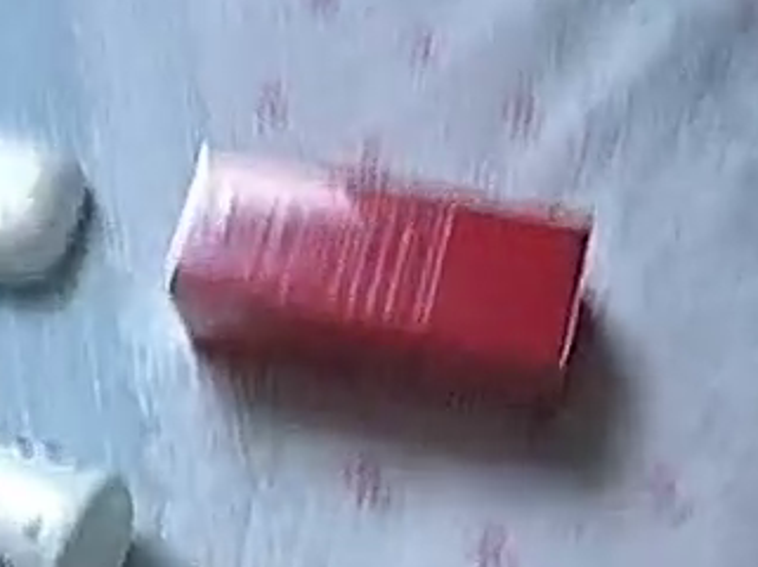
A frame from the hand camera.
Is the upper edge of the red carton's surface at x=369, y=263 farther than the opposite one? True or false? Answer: True
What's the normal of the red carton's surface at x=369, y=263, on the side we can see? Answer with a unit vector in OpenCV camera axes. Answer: (-0.05, -0.39, -0.92)
